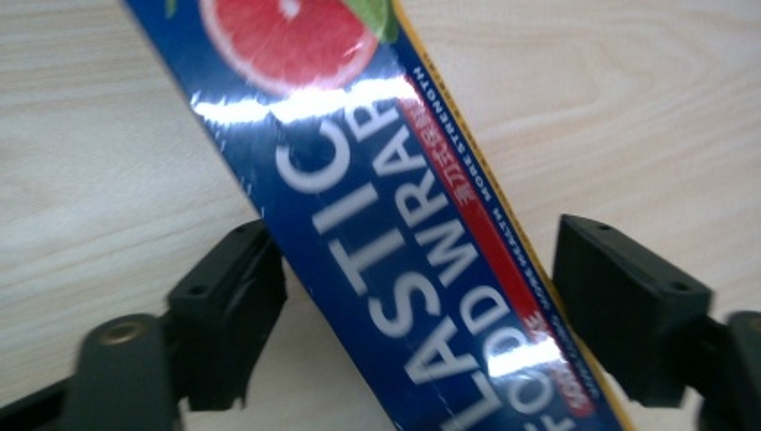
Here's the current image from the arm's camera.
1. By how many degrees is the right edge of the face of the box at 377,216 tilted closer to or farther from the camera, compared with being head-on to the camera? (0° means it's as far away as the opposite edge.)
farther from the camera by 2°
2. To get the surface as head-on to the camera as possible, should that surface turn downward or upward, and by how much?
turn it upward by 7°
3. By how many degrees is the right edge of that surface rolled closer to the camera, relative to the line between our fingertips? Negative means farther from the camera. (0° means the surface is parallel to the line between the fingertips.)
-2
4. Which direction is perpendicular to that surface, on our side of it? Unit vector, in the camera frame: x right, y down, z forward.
(0.04, 0.11, -0.99)
